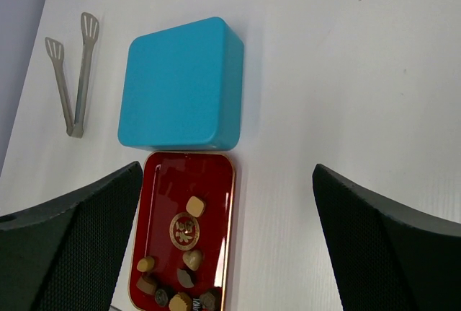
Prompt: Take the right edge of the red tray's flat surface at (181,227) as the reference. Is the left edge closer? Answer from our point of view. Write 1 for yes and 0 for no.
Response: 0

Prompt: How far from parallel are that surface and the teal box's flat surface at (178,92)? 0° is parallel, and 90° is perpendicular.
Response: 0°.

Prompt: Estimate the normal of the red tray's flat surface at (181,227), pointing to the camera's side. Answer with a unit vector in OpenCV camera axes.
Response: [-0.46, -0.14, -0.88]

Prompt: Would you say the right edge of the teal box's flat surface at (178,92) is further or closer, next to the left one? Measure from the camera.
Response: Closer.

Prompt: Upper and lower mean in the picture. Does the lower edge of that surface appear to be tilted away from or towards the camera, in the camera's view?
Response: Towards the camera.

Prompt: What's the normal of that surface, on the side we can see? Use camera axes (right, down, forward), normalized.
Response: [-0.45, -0.13, -0.88]

